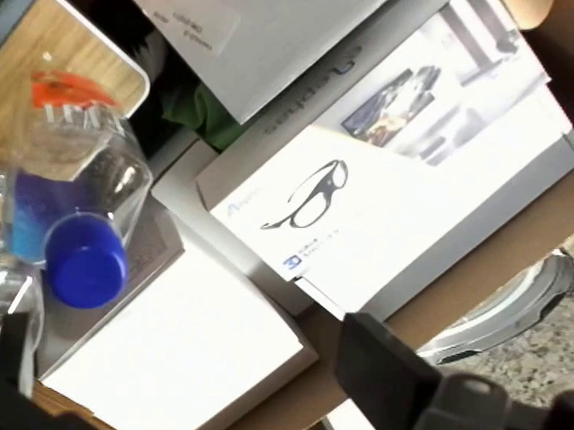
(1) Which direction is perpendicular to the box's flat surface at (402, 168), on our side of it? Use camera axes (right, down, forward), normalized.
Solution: (0.33, 0.48, -0.81)
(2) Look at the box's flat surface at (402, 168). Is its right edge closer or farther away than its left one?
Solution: Farther away.
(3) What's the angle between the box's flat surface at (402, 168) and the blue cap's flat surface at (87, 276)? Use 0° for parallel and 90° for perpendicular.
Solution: 9 degrees.
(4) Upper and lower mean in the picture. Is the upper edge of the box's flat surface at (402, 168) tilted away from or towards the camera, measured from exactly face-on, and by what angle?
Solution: 29 degrees towards.
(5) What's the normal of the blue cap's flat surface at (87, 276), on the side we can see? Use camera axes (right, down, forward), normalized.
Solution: (0.39, 0.34, -0.85)
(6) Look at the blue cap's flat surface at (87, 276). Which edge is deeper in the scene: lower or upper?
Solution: Lower.
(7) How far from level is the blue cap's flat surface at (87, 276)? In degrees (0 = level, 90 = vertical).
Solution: 7 degrees.
